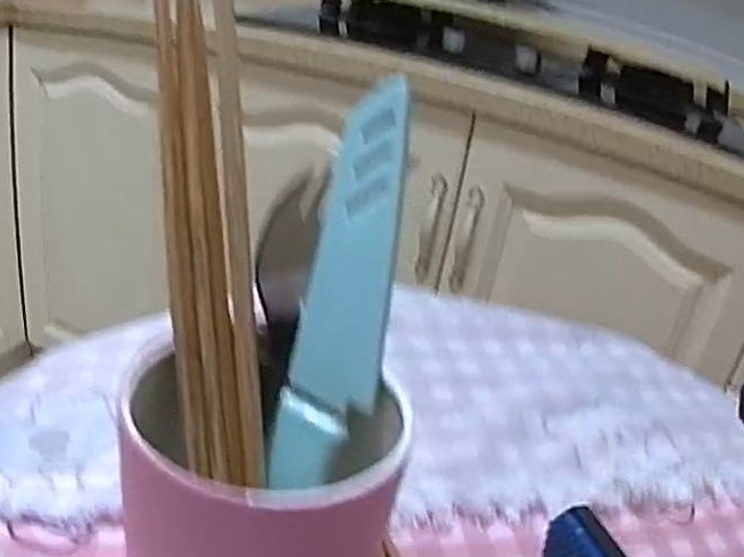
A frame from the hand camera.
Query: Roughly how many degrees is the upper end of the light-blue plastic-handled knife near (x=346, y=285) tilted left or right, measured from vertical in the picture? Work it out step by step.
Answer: Ends: upper (x=387, y=72); lower (x=299, y=497)
Result: Right by 12 degrees.
